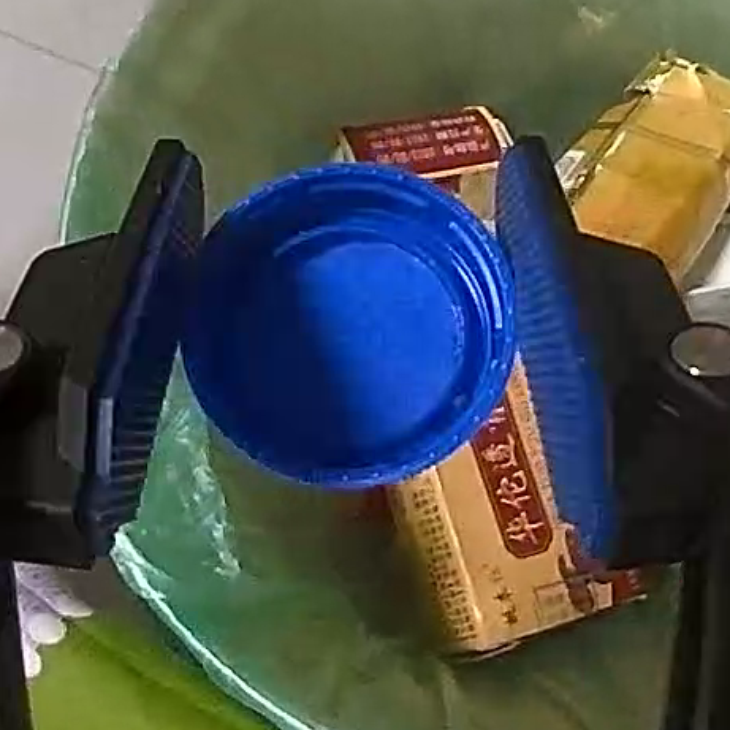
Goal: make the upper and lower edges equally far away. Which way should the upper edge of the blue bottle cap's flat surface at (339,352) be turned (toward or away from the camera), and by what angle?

turn it toward the camera by 3 deg

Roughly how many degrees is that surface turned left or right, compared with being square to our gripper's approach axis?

left by 2 deg

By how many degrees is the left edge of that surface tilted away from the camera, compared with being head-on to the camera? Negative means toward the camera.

1

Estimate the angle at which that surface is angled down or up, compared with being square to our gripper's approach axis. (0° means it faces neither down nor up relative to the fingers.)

up by 45 deg

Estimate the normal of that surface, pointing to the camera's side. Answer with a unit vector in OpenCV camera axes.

x=0.01, y=-0.04, z=-1.00

